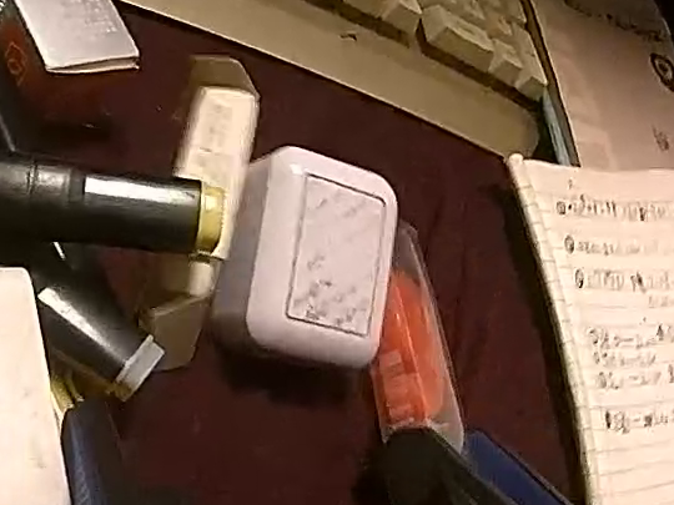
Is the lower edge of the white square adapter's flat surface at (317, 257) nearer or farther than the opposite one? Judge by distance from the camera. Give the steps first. Normal (right, down, forward): (0.51, -0.20, -0.84)
Result: nearer
